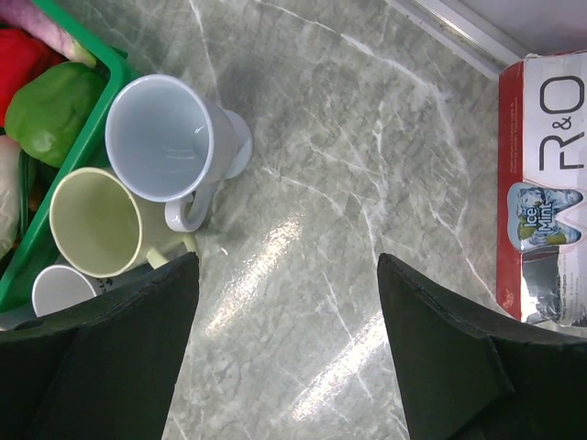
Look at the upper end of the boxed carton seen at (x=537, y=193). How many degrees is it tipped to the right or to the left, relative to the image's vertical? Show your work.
Ends: upper (x=538, y=55); lower (x=536, y=325)
Result: 1° right.

